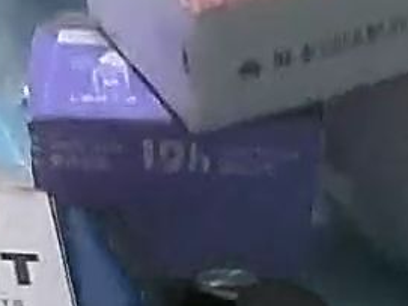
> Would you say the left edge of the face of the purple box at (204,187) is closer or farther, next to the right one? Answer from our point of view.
closer
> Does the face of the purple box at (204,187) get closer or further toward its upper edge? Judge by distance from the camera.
closer
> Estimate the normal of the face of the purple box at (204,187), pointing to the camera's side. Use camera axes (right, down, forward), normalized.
[0.21, 0.35, -0.91]
